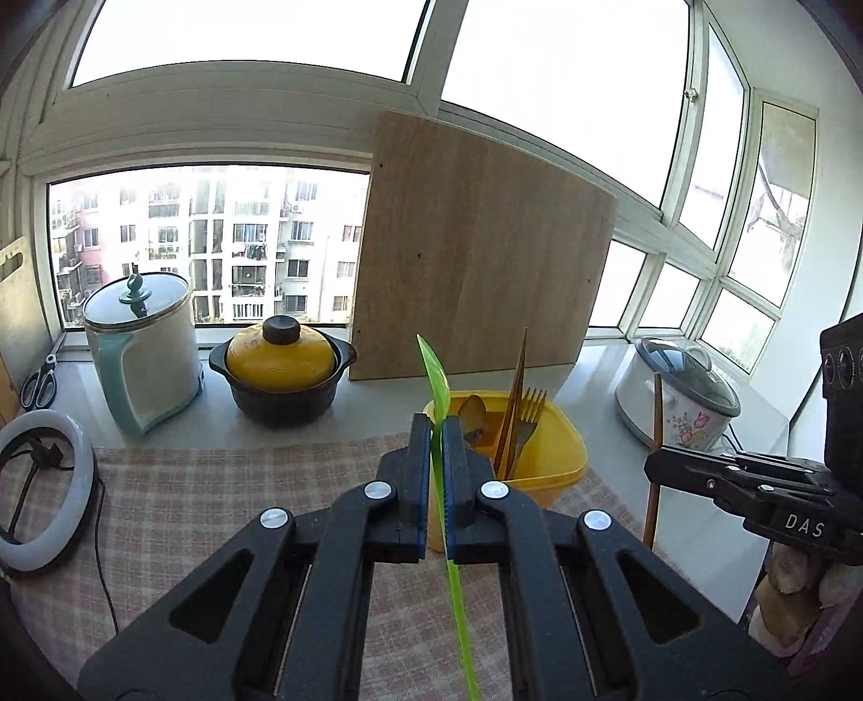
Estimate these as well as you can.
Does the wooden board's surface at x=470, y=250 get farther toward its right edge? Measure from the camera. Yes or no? yes
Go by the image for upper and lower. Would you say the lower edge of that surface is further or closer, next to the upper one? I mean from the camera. further
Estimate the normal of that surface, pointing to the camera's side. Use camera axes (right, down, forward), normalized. x=0.43, y=0.42, z=-0.80
